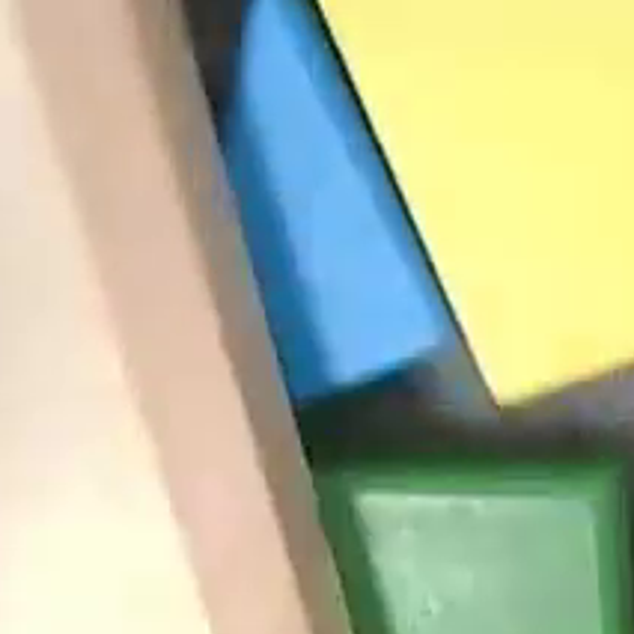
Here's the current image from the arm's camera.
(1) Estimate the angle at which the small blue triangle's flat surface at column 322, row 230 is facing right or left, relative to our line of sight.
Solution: 22° left
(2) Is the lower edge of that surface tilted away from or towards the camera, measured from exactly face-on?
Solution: away
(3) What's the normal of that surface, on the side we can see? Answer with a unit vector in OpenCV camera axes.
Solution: x=-0.38, y=0.19, z=-0.91
